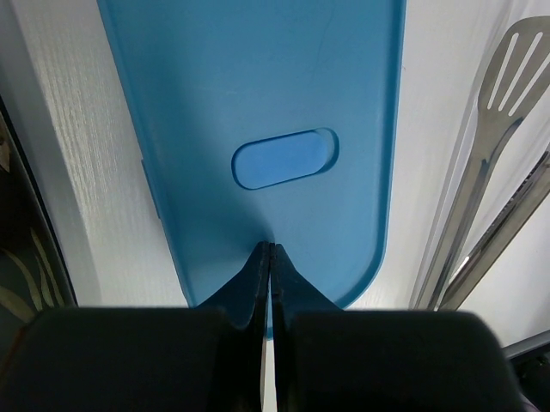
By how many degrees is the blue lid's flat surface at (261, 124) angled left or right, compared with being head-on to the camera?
19 degrees right

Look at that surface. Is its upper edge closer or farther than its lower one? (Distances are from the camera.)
closer

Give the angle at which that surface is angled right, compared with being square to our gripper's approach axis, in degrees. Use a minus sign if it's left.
22

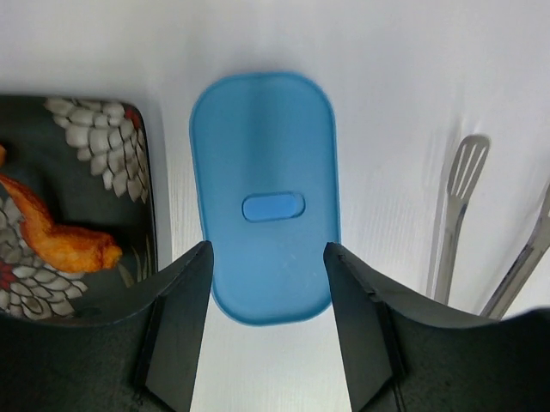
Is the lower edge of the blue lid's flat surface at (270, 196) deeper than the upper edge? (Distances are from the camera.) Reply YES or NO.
YES

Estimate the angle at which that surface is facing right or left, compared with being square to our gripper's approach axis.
6 degrees right

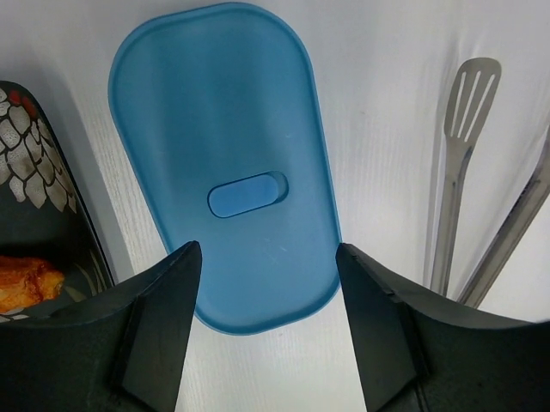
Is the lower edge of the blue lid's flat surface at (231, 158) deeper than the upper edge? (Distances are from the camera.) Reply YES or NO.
YES

